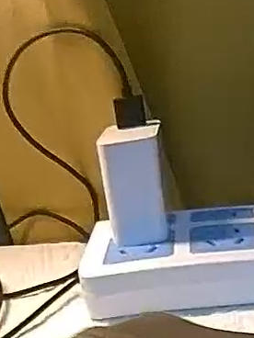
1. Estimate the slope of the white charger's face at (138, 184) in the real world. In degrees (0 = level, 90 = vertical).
87°.
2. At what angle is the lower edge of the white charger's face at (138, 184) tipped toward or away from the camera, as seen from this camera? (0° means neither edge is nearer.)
Away from the camera by 15°.
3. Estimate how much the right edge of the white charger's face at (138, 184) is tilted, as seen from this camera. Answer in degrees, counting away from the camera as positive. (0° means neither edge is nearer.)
-5
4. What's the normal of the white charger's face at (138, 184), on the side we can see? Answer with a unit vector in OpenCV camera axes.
(-0.10, 0.24, -0.97)
